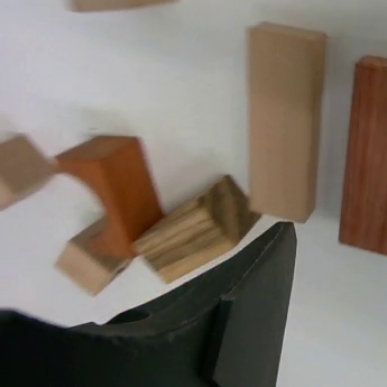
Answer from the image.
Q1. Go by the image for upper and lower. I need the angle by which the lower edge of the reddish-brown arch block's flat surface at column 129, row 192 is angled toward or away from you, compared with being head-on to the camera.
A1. 6 deg away

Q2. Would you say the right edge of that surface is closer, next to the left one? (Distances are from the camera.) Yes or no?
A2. no

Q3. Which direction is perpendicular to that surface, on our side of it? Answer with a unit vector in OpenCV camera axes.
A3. (0.77, 0.08, -0.63)

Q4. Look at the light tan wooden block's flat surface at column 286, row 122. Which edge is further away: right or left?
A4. left

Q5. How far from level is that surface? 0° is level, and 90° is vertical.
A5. 1 deg

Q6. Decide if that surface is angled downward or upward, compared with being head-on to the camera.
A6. down

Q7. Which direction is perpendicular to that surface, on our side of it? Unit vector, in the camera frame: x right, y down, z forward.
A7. (-0.56, 0.47, -0.68)

